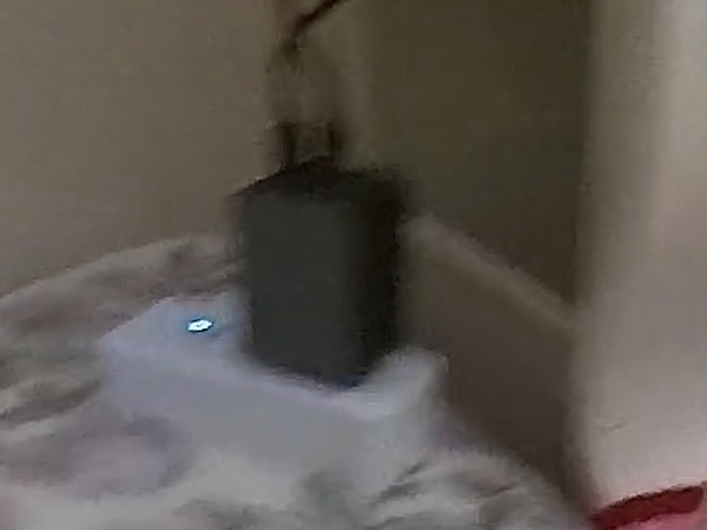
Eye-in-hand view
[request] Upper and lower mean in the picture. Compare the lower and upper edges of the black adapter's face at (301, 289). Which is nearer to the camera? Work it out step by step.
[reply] Normal (right, down, forward): [-0.41, 0.35, -0.84]
Result: The upper edge.
